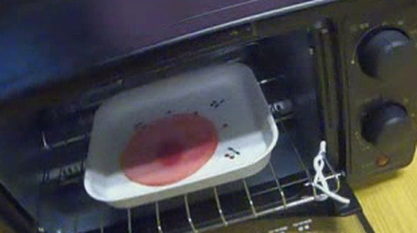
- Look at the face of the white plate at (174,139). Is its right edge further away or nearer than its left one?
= Nearer.
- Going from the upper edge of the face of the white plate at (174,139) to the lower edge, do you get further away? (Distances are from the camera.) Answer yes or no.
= No.
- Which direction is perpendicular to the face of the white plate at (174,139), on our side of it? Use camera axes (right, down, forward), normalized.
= (-0.23, -0.76, -0.61)
